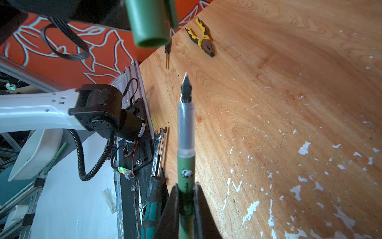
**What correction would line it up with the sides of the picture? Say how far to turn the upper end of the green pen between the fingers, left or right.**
0 deg

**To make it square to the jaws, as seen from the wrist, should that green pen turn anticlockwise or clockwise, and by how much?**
0 deg

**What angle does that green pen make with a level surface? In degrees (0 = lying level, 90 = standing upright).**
31 deg

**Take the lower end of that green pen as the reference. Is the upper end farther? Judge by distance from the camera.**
no

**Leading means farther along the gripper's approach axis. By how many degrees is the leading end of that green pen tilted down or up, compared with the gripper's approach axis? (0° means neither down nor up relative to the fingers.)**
up by 70 deg

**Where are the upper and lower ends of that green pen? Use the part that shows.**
(x=186, y=72) and (x=186, y=238)

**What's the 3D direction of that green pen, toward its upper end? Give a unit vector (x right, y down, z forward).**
(0.01, -0.99, -0.15)

